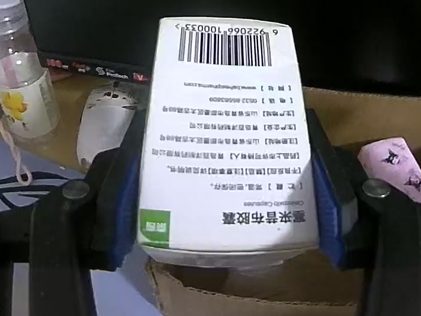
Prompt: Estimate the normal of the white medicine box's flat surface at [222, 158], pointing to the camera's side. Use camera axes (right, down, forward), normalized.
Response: (0.06, -0.34, -0.94)

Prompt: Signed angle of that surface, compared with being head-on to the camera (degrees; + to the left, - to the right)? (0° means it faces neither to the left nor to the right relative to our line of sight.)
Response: -5

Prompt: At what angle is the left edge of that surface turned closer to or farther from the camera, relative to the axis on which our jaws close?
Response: 5° closer.

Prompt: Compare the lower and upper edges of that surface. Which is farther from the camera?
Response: Upper.

